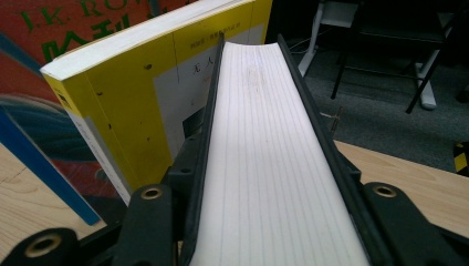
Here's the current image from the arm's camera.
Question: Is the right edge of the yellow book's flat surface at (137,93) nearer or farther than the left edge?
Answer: Farther

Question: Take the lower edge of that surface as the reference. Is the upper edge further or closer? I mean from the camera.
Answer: Closer

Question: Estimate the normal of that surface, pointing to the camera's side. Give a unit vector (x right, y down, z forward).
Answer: x=0.82, y=0.43, z=-0.39

